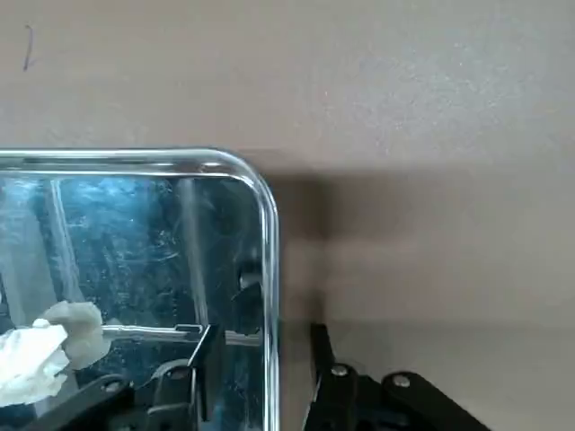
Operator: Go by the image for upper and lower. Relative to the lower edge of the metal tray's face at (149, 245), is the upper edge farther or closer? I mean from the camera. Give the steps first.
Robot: Normal (right, down, forward): x=-0.19, y=0.23, z=-0.96
Result: Closer.
